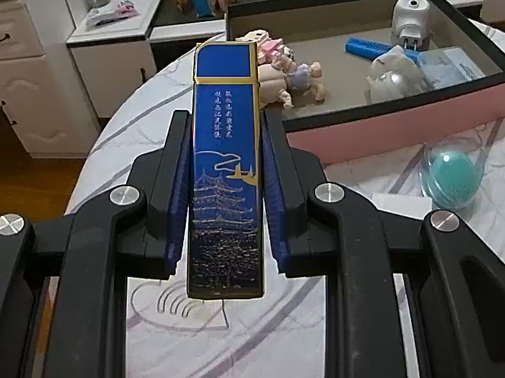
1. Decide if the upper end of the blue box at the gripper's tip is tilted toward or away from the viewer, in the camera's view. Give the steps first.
Ends: upper (227, 42); lower (224, 299)
Axis, lower to upper (right, down, forward): [-0.02, -0.98, 0.17]
Result: away
